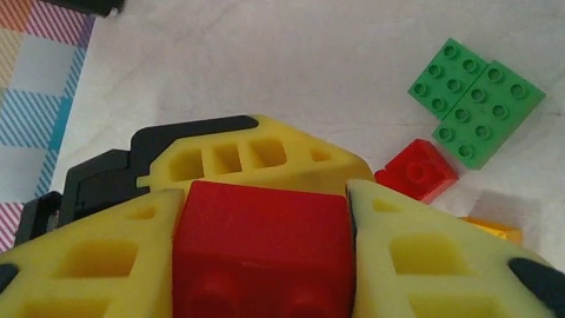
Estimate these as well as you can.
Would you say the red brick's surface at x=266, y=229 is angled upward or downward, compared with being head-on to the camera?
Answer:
Upward
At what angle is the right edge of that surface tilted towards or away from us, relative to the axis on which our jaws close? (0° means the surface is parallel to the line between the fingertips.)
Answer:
Away from us by 3 degrees
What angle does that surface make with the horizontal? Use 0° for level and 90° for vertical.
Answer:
60 degrees
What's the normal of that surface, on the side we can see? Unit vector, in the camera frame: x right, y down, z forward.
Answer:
x=0.06, y=-0.76, z=-0.65
